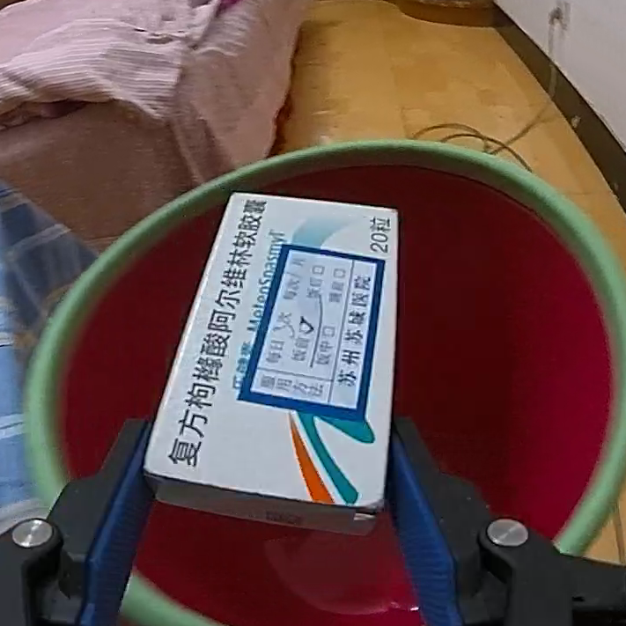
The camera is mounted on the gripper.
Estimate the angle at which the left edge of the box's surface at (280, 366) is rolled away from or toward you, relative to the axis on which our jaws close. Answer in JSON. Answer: {"direction": "away", "degrees": 2}
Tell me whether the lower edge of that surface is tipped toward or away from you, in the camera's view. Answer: Toward.
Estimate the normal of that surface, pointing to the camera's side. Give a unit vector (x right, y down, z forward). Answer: x=0.03, y=-0.60, z=-0.80
